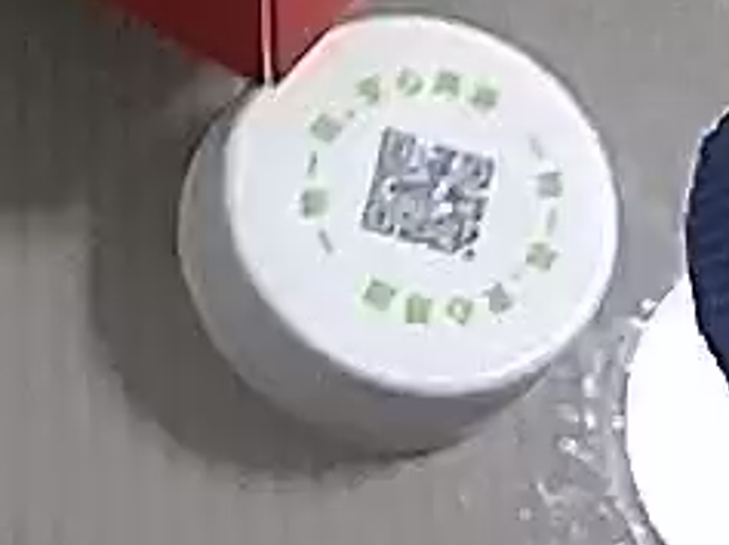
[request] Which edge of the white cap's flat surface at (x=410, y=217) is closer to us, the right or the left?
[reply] The left edge
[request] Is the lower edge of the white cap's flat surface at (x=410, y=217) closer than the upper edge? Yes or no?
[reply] Yes
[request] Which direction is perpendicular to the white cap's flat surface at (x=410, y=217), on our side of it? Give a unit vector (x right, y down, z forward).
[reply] x=0.31, y=-0.36, z=-0.88
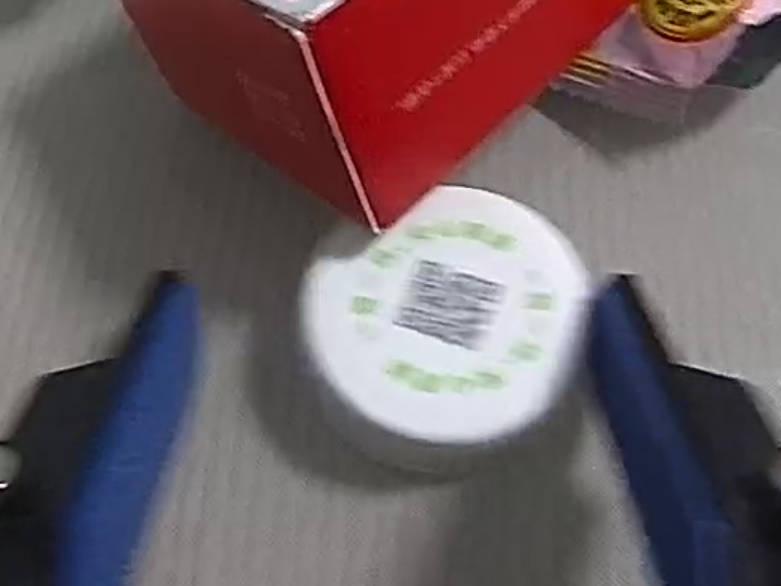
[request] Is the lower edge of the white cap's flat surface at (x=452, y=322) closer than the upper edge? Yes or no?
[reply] Yes
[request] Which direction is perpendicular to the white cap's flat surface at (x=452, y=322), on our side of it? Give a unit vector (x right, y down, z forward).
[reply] x=0.01, y=-0.38, z=-0.93
